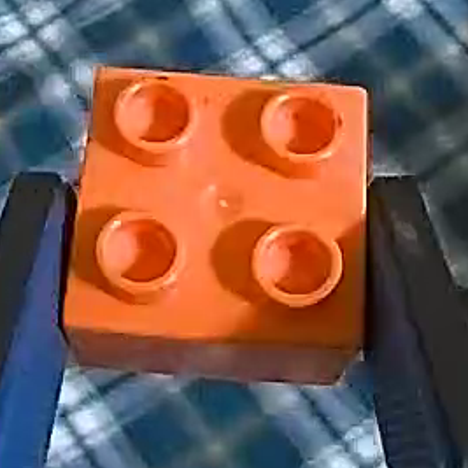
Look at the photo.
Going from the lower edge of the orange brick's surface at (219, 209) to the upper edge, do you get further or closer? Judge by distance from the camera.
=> Further
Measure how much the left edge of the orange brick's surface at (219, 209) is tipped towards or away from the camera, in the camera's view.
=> 2 degrees towards
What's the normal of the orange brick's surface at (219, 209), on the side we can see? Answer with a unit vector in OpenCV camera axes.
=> (0.05, -0.32, -0.94)
